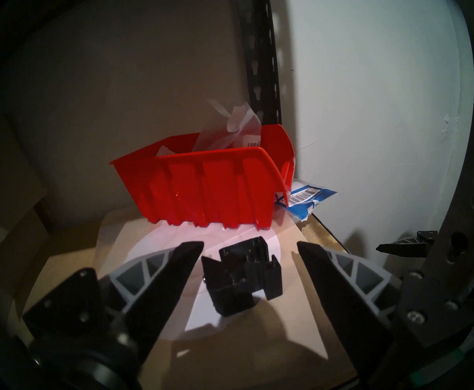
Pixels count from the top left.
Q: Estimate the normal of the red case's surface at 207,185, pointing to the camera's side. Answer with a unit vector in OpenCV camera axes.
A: x=-0.26, y=0.61, z=-0.75
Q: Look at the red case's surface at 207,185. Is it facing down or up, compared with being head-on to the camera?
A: Down
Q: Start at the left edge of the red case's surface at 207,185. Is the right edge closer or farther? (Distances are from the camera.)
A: Closer
